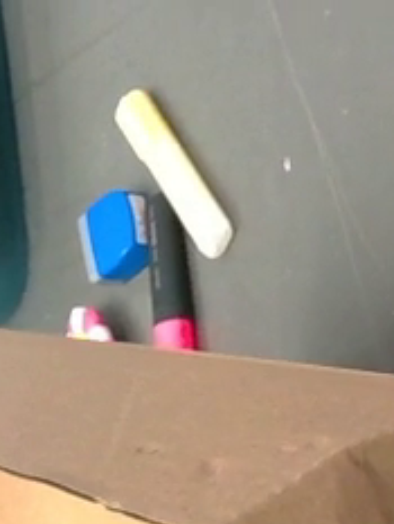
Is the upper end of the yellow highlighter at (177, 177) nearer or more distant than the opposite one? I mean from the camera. More distant
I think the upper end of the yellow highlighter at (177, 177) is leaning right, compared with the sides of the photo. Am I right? No
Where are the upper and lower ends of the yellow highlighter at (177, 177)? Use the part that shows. (123, 96) and (226, 251)
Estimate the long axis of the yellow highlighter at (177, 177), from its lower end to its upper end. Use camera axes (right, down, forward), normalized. (-0.42, -0.66, 0.63)
